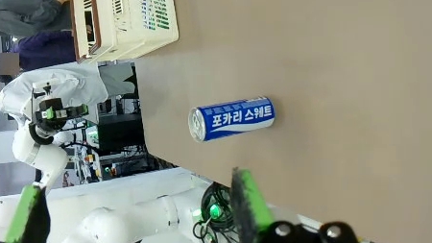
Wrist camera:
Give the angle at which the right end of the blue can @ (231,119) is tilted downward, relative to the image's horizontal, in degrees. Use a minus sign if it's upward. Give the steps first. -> Ends: right (274,110); left (189,128)
Result: -12
